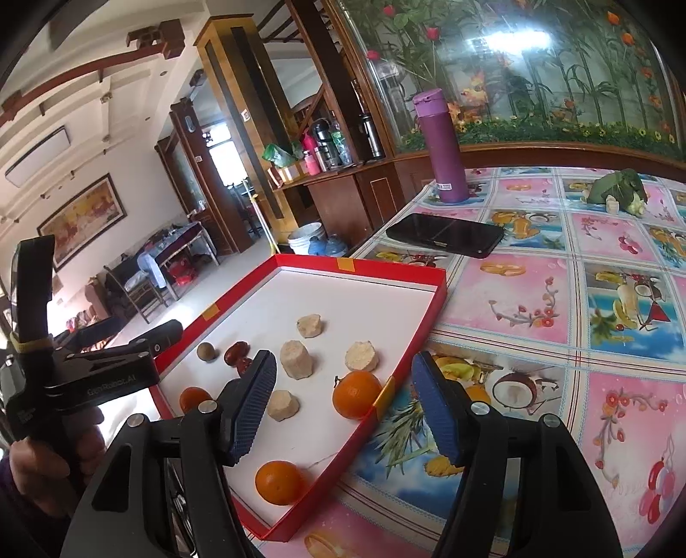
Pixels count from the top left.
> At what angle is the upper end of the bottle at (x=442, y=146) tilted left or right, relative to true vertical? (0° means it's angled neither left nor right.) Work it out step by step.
Ends: upper (x=426, y=90); lower (x=454, y=203)
Axis, lower to upper (right, down, forward): (-0.31, -0.82, -0.48)
Up: (-0.29, -0.80, -0.52)
Result: Left by 2 degrees.
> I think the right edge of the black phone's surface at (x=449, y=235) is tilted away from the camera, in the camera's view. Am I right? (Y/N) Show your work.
Normal (right, down, forward): (-0.31, -0.79, -0.52)
Result: N
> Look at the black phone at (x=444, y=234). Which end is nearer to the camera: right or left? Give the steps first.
Ends: right (x=502, y=245); left (x=386, y=224)
Axis, left to right (right, down, forward): (0.62, 0.24, -0.75)
Result: Right.
